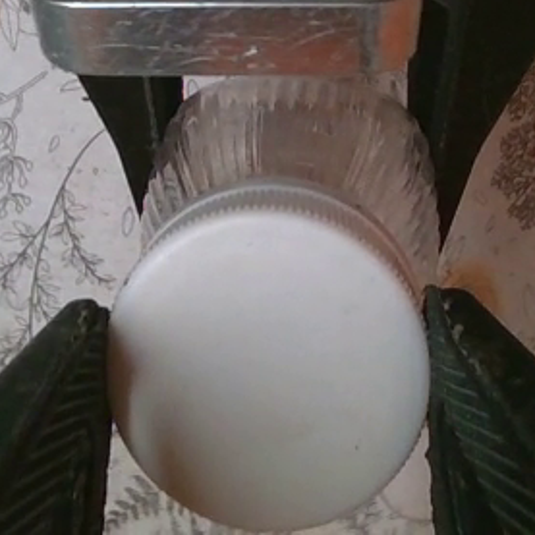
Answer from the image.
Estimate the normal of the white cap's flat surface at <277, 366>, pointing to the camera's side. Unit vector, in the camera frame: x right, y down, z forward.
[-0.04, 0.37, -0.93]
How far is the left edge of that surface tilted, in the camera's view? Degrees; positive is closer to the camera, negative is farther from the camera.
-2
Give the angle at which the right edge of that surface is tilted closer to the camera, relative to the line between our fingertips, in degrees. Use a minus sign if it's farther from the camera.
3
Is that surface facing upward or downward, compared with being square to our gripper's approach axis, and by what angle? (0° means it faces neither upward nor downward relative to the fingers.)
Upward by 19°
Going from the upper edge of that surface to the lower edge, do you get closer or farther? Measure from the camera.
Farther
